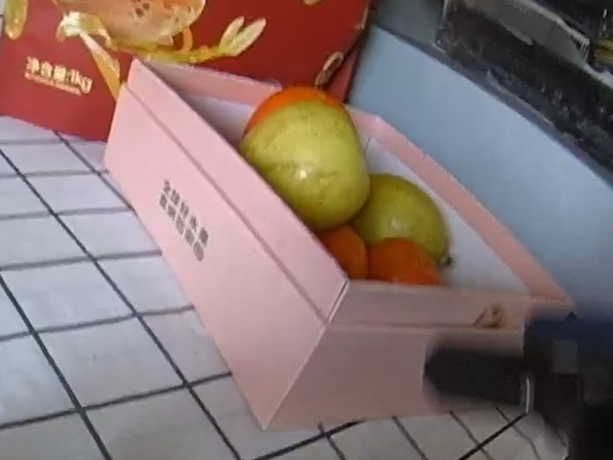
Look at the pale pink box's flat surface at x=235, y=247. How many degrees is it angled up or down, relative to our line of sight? 6° up
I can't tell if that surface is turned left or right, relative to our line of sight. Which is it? Left
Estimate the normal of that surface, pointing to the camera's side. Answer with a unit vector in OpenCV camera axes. (-0.74, -0.08, -0.67)
